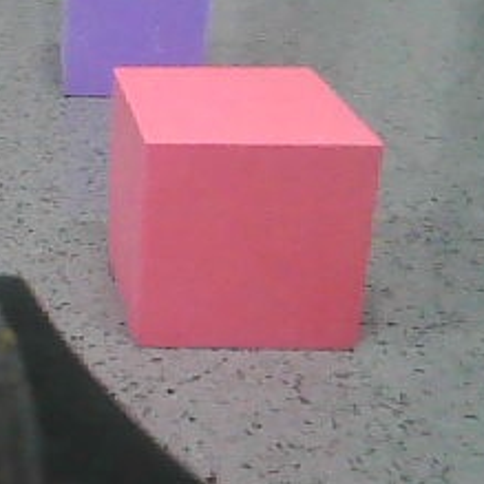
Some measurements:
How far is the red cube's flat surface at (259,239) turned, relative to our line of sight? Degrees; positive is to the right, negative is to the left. 14
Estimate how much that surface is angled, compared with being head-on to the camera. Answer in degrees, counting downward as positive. 29
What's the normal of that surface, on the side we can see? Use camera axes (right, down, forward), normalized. x=0.20, y=0.47, z=-0.86
